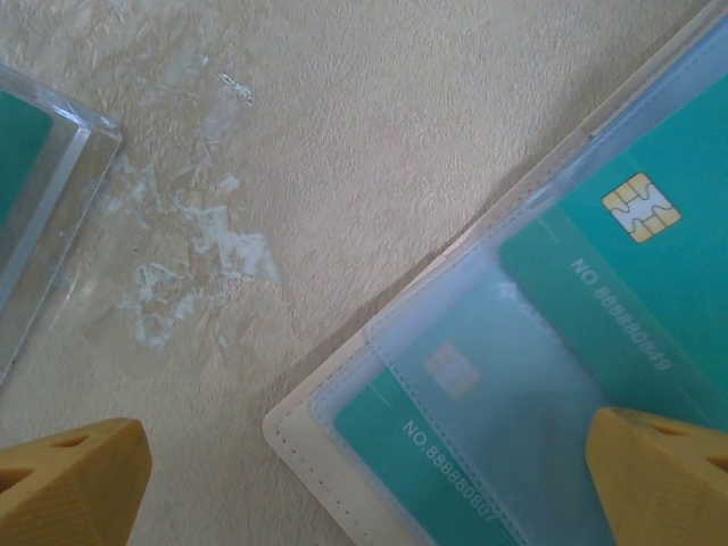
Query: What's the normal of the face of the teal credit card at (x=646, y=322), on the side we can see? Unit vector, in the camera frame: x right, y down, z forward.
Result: [-0.39, 0.10, -0.92]
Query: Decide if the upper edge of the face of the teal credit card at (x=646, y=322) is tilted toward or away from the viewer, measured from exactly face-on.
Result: toward
